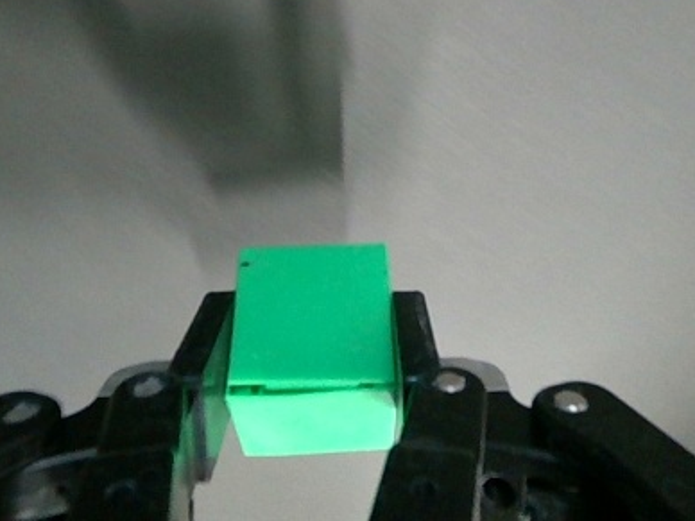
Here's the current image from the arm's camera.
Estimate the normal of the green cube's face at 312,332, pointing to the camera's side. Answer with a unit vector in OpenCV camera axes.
x=-0.03, y=-0.58, z=-0.81
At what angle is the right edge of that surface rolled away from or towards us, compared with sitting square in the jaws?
0°
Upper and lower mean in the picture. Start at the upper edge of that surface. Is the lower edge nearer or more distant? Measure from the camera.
nearer
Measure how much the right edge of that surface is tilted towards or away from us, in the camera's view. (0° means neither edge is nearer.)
5° towards
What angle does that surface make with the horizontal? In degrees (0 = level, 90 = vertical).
86°
